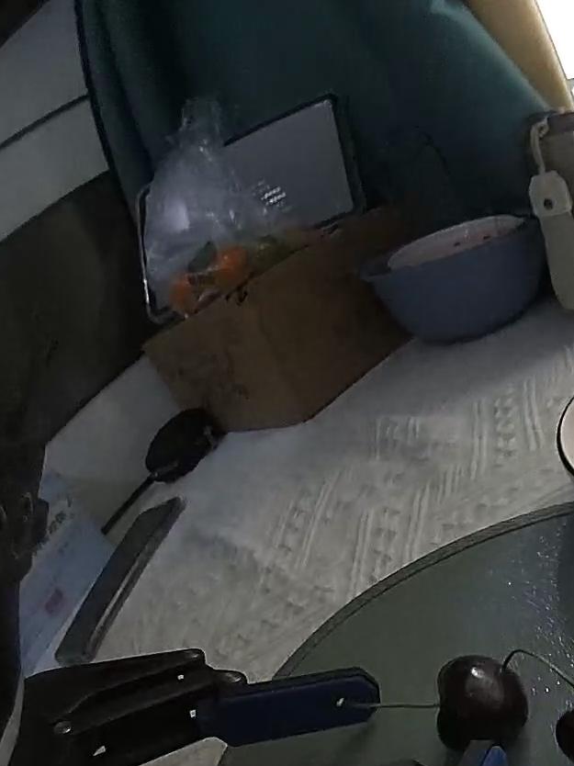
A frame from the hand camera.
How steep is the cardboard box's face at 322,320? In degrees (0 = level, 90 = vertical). 87 degrees
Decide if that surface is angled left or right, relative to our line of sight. Right
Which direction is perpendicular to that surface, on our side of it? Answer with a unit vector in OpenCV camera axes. x=0.51, y=-0.05, z=-0.86
